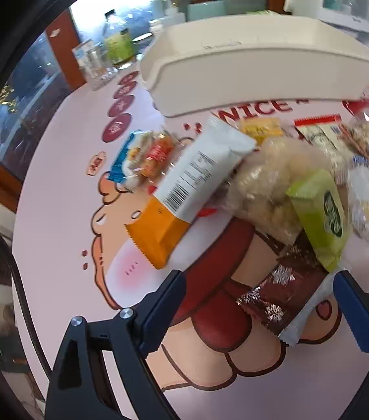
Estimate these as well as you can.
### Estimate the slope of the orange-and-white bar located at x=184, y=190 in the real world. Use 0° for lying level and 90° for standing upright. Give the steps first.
Ends: lower x=141, y=259; upper x=235, y=125
Axis, upper to lower (right, down, forward): [-0.56, 0.81, 0.17]
Up: [-0.31, -0.41, -0.86]
Result: 17°

